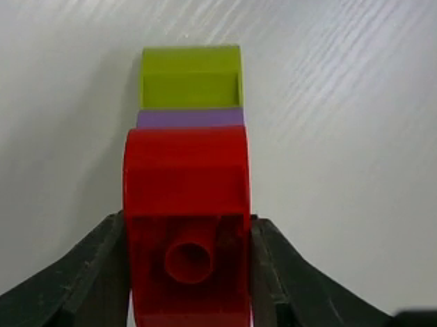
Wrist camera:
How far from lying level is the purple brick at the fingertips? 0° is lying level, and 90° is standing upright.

16 degrees

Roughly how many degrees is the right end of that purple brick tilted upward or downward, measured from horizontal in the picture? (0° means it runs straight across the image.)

Up by 1 degree

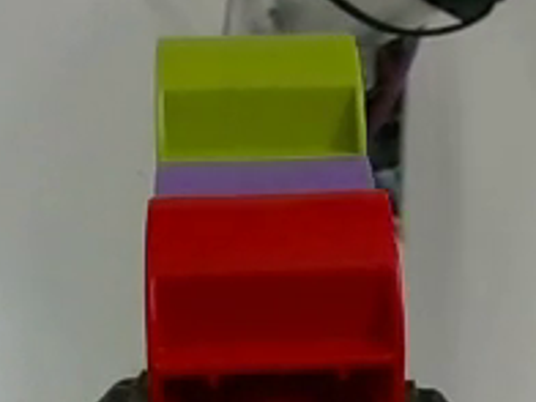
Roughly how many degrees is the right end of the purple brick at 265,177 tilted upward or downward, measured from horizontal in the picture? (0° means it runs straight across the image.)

Up by 2 degrees

